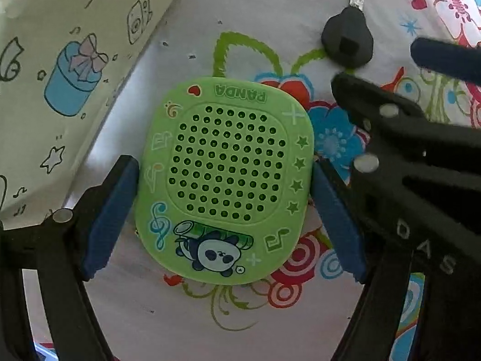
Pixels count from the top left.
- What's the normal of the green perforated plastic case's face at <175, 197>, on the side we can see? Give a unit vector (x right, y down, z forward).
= x=0.02, y=0.00, z=-1.00
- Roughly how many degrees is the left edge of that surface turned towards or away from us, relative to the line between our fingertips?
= away by 3°
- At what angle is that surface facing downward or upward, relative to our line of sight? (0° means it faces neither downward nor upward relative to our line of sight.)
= down by 3°
